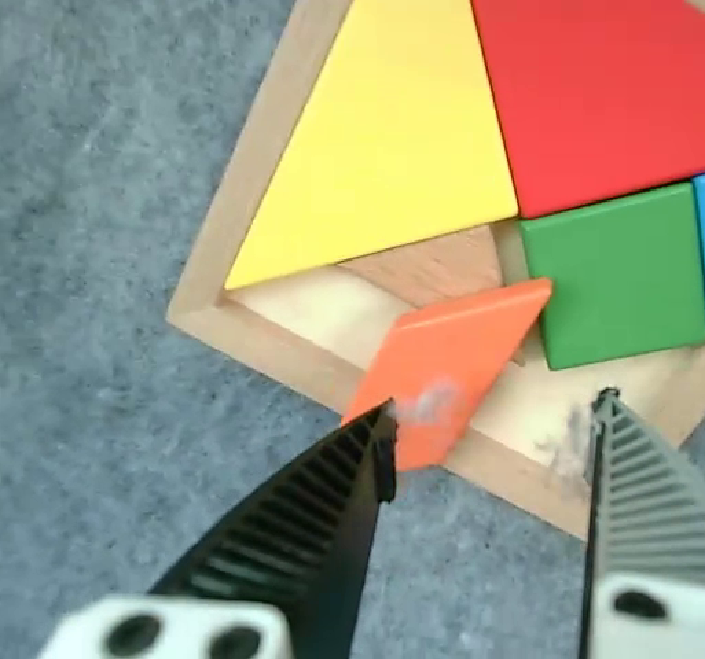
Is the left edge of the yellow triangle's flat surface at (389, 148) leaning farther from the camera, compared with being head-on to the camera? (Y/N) Y
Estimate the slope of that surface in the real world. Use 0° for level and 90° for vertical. 0 degrees
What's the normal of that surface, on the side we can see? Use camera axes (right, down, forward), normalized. [-0.20, 0.34, -0.92]
